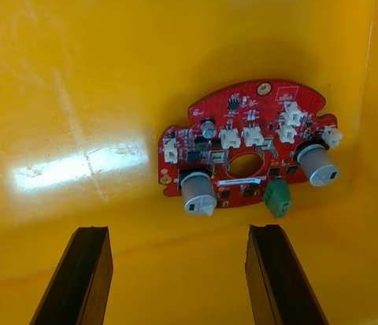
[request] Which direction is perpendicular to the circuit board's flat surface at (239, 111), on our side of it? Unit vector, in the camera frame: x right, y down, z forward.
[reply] (0.17, 0.73, -0.66)
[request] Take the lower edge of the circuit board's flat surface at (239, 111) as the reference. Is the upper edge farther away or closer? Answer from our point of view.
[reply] closer
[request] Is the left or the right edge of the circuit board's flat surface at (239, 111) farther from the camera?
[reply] right
